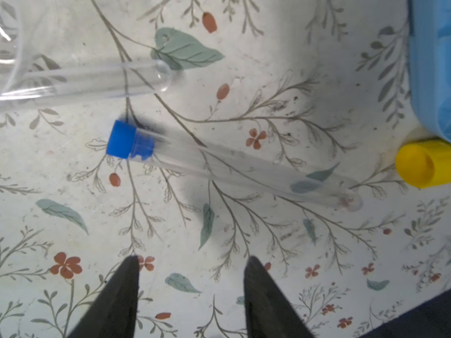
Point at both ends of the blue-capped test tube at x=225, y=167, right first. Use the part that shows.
x=361, y=203 and x=109, y=136
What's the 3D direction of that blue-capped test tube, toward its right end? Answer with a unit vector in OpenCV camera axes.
x=0.86, y=0.20, z=0.46
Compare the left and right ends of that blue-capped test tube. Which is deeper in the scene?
The right end.
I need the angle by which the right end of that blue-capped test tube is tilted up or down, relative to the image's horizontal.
15 degrees down.
